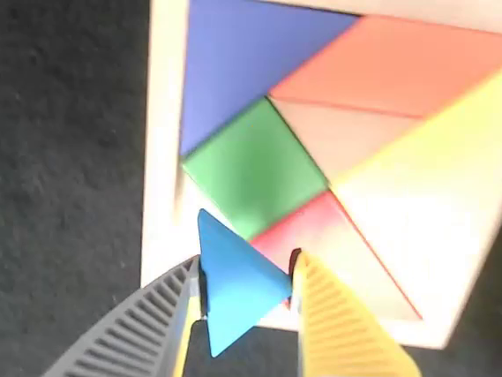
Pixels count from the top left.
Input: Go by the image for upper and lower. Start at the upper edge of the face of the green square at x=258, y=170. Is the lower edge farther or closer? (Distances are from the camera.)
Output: Farther
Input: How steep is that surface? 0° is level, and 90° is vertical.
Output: 1°
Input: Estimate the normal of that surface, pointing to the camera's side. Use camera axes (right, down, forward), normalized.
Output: [0.00, 0.38, -0.93]
